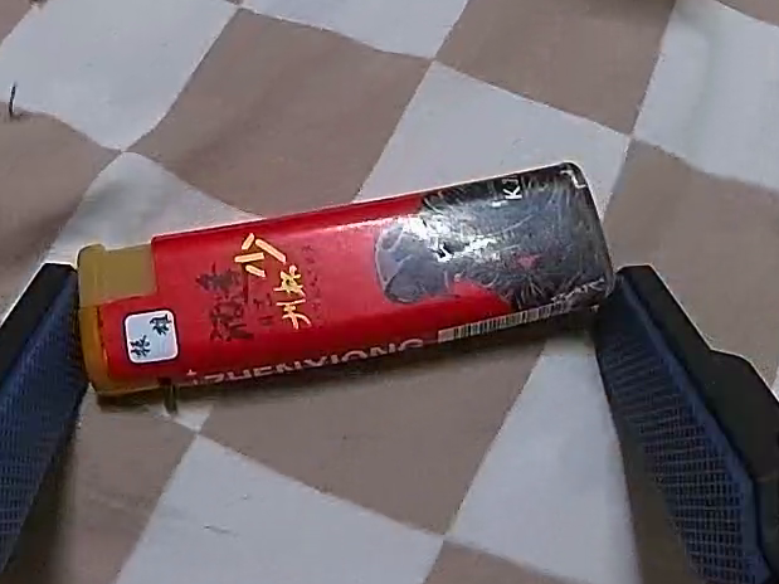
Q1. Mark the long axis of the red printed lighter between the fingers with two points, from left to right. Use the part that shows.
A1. [78, 342] and [600, 217]

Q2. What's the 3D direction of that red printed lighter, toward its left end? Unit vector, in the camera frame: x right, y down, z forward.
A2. (-0.96, 0.24, -0.10)

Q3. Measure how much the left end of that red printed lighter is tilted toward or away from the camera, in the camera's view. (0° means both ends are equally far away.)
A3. Toward by 2°

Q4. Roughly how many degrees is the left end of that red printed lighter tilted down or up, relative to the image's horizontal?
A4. Down by 13°

